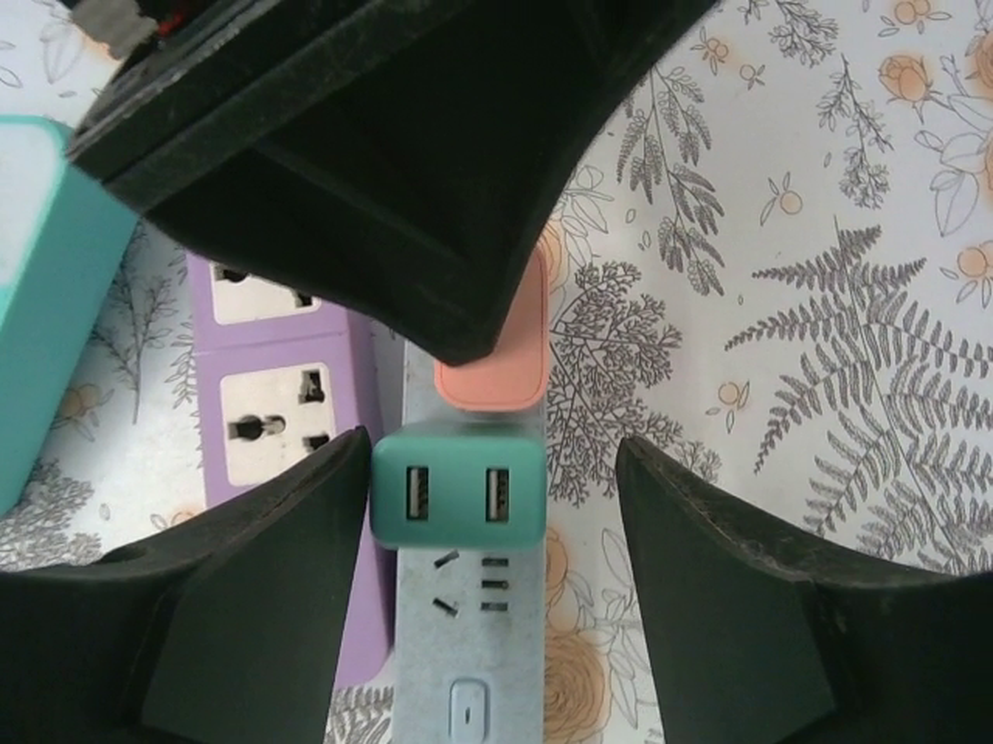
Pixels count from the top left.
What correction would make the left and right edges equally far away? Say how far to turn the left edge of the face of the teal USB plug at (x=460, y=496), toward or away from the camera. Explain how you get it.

Normal (right, down, forward): [-0.02, -0.08, -1.00]
Result: turn it toward the camera by 5 deg

